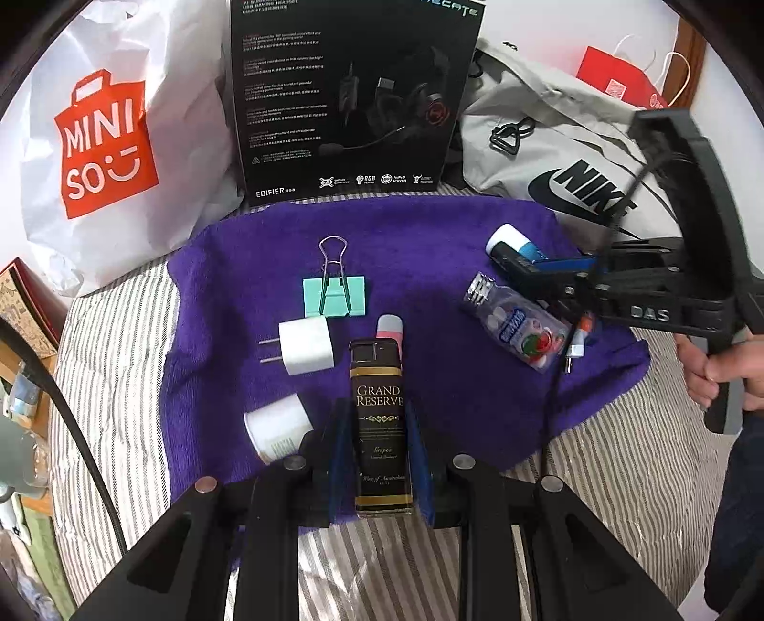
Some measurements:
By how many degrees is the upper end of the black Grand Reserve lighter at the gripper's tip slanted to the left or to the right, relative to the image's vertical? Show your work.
Ends: upper (373, 315); lower (386, 514)
Result: Left by 4 deg.
